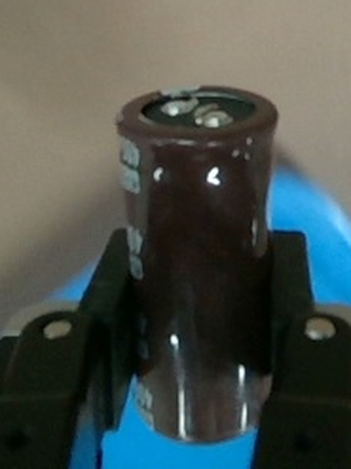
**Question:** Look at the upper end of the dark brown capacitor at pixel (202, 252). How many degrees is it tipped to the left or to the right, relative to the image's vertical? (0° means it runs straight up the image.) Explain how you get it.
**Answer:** Ends: upper (200, 86); lower (204, 441)
Result: 1 degree to the left

